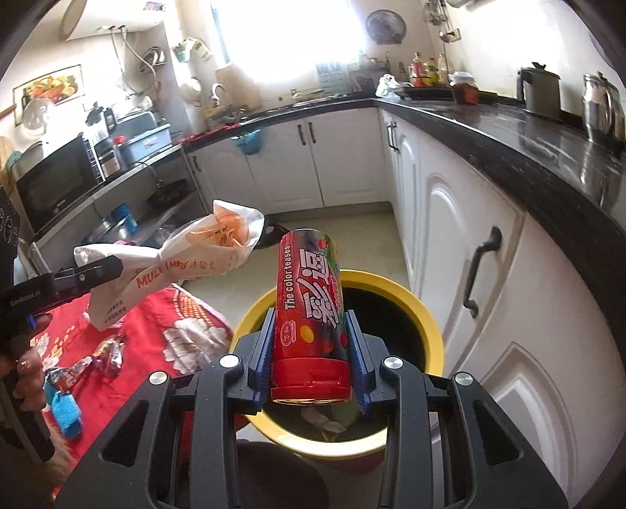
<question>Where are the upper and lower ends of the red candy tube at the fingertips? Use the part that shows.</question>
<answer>(307, 229) and (311, 404)</answer>
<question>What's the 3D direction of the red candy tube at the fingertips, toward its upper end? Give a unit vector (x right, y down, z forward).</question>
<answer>x=-0.03, y=-0.78, z=0.63</answer>
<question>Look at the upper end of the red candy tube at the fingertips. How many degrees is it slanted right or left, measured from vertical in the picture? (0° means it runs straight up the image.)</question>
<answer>Left by 1°</answer>
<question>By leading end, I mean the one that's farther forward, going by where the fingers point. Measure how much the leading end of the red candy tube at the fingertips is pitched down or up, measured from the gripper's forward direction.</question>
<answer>Up by 37°</answer>
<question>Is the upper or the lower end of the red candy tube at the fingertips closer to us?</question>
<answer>The lower end</answer>
